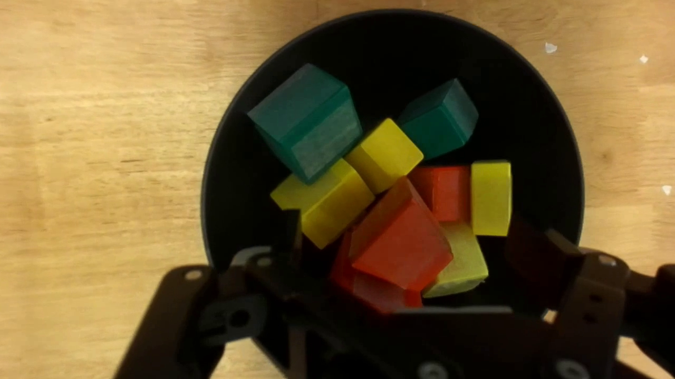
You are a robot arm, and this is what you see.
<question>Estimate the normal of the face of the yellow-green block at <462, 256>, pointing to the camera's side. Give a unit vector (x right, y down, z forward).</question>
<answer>(-0.03, -0.22, -0.98)</answer>
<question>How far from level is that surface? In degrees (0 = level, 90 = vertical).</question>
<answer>19°</answer>
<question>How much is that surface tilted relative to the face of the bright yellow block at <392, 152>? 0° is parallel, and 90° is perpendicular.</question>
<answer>19°</answer>
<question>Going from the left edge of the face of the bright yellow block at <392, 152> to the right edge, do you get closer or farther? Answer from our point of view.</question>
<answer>farther</answer>
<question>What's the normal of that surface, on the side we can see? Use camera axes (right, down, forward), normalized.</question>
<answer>(0.07, 0.09, -0.99)</answer>
